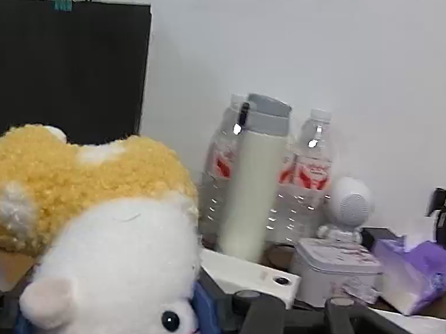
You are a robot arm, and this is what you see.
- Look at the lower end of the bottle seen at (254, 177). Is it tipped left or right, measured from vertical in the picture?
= Left.
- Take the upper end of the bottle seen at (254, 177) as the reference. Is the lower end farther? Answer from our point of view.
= Yes.
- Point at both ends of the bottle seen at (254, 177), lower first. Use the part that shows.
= (236, 258) and (269, 96)
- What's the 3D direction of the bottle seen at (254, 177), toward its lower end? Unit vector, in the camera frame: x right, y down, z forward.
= [-0.18, 0.96, 0.21]
